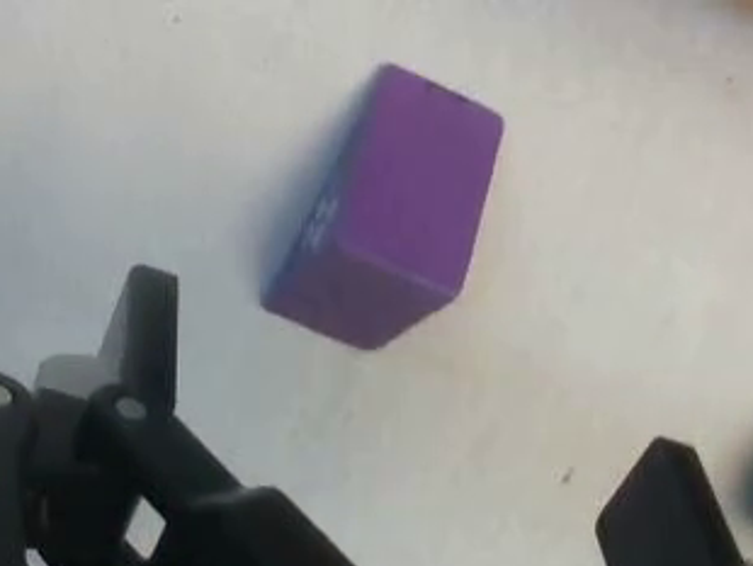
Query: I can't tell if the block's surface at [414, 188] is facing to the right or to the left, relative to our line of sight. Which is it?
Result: To the right
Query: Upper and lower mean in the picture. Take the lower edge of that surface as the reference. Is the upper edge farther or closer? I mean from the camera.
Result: Farther
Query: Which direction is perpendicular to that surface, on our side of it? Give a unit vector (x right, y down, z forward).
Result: [0.34, -0.43, -0.84]
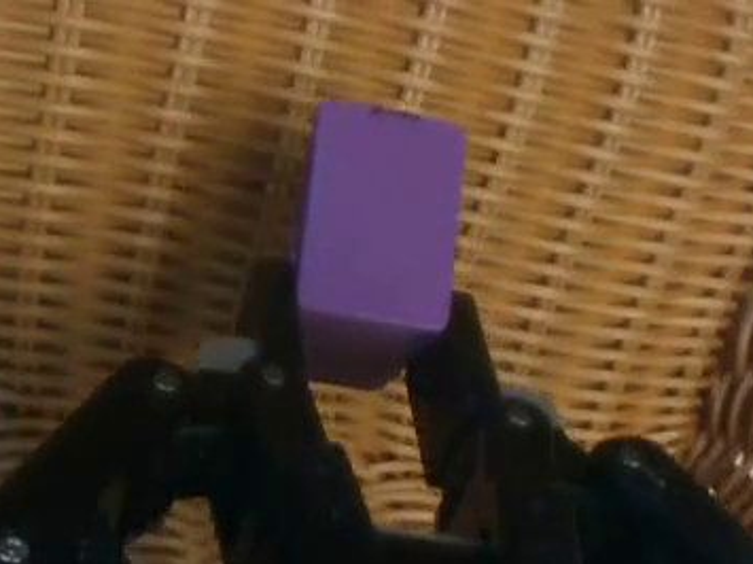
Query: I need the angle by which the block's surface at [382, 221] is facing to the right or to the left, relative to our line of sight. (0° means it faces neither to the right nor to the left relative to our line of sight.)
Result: 11 degrees to the right
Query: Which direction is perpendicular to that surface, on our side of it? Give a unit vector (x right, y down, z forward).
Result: [0.17, -0.44, -0.88]
